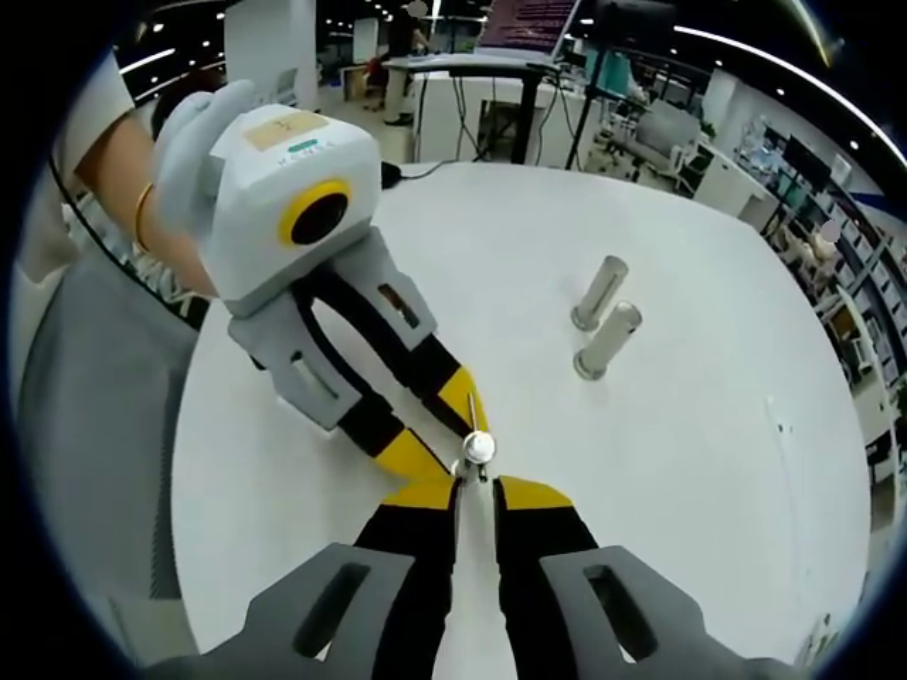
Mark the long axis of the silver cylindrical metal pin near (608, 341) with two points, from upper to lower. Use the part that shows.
(634, 306) and (581, 376)

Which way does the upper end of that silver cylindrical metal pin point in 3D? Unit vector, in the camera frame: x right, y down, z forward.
[0.06, -0.58, -0.81]

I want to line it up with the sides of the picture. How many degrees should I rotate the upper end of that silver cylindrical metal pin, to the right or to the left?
Turn it left by 37 degrees.

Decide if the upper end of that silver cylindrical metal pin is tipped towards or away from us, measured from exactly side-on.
Towards.

